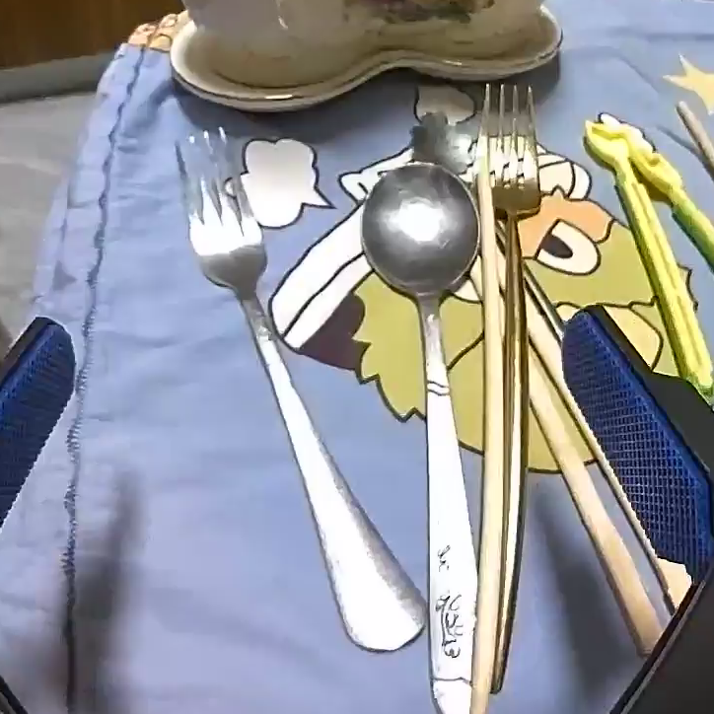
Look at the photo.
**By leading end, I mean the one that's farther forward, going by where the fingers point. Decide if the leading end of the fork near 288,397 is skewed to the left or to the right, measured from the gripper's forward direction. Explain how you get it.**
Ends: upper 193,134; lower 398,648
Axis, lower to upper (right, down, forward): x=-0.38, y=-0.79, z=0.48
Fingers: x=-0.06, y=-0.57, z=0.82
Result: Left

